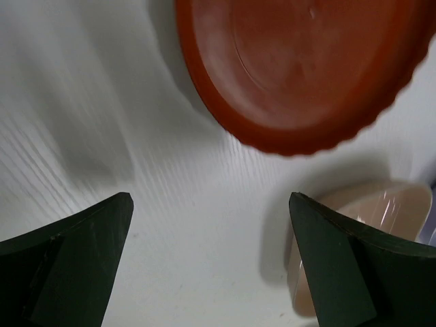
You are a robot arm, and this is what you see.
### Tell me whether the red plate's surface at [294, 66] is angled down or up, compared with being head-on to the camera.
down

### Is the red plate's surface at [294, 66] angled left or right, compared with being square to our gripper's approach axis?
right

